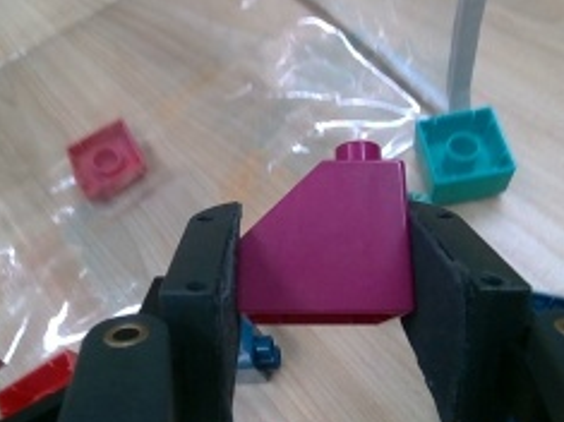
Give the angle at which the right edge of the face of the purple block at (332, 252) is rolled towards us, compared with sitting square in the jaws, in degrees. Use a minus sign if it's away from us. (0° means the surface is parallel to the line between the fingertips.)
5
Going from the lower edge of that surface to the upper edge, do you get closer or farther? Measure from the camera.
farther
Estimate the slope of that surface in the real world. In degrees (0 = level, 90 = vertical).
11 degrees
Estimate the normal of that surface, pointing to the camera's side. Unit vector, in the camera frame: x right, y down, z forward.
[-0.07, -0.30, -0.95]
